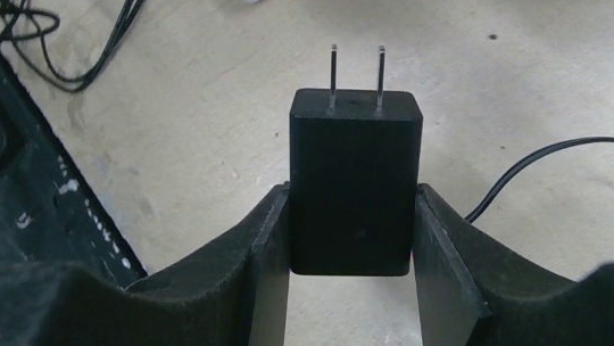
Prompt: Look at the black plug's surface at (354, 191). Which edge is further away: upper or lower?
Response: lower

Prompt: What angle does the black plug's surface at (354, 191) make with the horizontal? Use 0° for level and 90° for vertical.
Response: 32°

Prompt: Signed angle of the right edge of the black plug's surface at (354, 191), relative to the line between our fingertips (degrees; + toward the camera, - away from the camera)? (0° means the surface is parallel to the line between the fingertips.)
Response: -2

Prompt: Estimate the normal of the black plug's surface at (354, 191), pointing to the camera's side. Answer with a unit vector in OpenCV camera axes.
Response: [-0.07, 0.37, -0.93]

